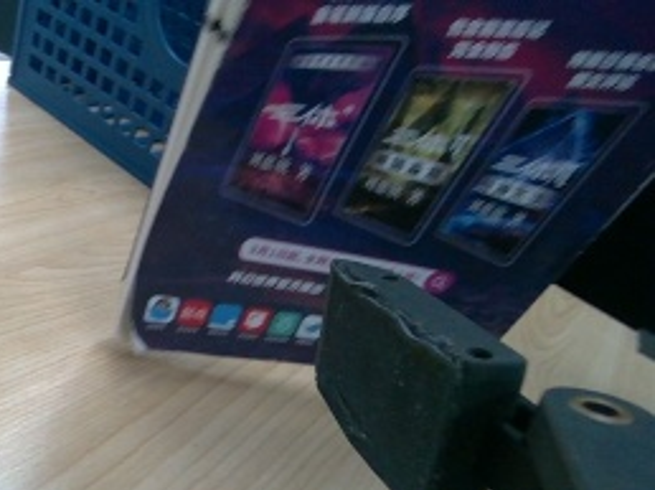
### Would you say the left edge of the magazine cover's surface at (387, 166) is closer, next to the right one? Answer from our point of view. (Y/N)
Y

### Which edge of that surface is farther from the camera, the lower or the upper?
The lower edge

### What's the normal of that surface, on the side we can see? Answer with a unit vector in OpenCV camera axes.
(0.24, 0.51, -0.83)

